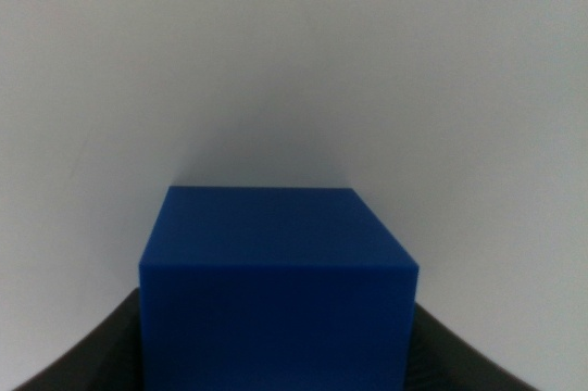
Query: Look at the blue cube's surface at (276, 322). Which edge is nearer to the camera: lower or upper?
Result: the upper edge
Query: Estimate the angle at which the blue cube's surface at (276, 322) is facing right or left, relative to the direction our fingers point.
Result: right by 2 degrees
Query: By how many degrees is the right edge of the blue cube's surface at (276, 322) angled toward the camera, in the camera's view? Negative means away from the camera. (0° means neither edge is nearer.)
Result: -7
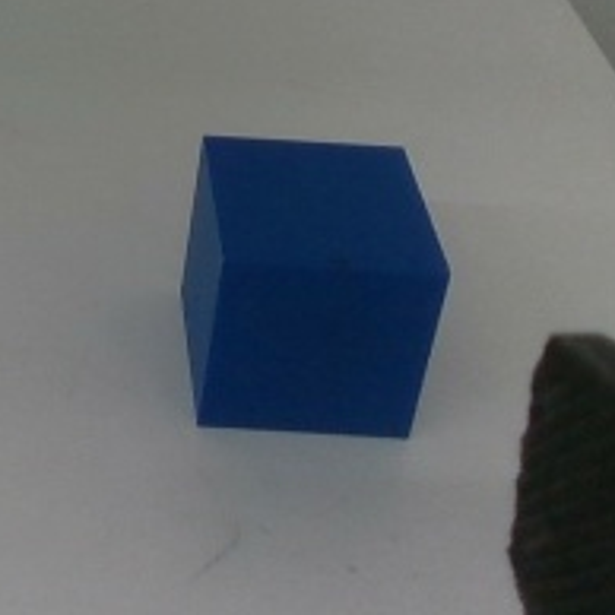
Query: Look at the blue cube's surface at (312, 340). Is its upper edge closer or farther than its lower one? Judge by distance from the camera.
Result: closer
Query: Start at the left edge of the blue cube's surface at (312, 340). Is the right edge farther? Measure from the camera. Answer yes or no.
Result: yes
